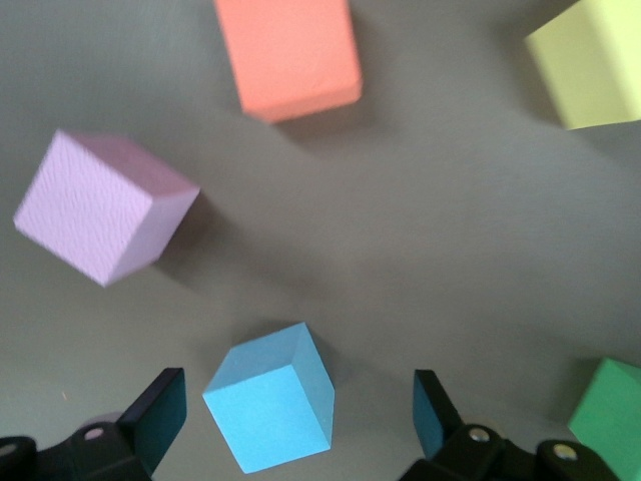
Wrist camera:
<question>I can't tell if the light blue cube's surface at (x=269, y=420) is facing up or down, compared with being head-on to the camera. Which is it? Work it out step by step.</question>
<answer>Normal (right, down, forward): x=-0.07, y=0.18, z=-0.98
Result: Down</answer>
